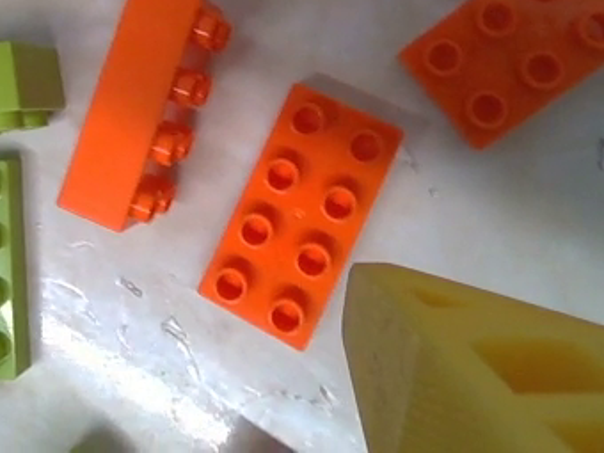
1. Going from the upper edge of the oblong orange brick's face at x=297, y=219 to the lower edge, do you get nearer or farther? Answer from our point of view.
farther
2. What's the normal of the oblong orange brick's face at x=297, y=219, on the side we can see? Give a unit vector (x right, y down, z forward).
[-0.07, 0.17, -0.98]
